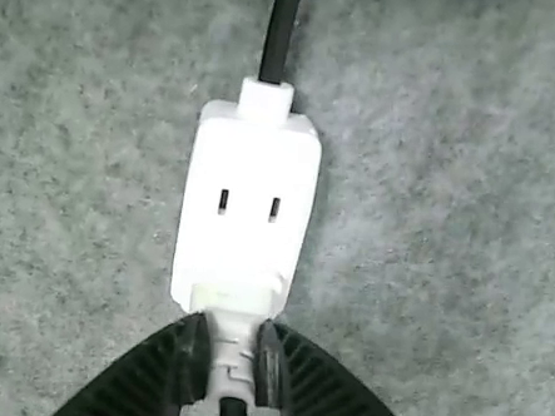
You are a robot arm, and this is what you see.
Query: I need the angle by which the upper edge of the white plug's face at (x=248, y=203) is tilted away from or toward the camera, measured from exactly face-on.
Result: Toward by 19 degrees
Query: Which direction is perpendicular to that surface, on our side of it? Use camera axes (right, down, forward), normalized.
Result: x=0.01, y=0.33, z=-0.94
